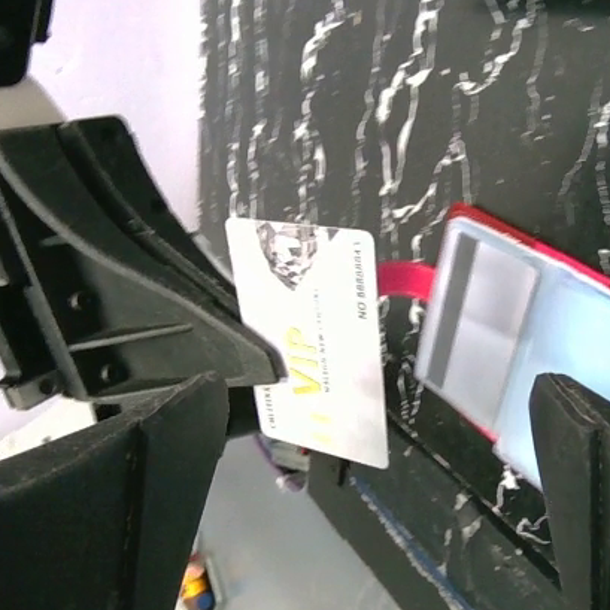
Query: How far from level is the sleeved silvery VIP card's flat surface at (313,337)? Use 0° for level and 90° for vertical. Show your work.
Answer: Normal (right, down, forward): (-0.55, 0.38, -0.75)
Up: (-0.90, 0.10, -0.43)
Result: 32°
